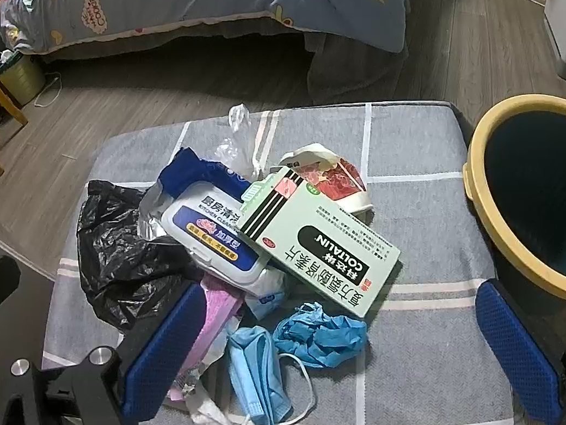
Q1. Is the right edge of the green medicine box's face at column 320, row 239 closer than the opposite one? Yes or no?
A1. No

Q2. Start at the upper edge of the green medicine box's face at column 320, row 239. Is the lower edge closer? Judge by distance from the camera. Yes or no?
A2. Yes

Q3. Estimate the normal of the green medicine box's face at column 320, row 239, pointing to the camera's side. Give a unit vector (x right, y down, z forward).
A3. [0.17, -0.30, -0.94]

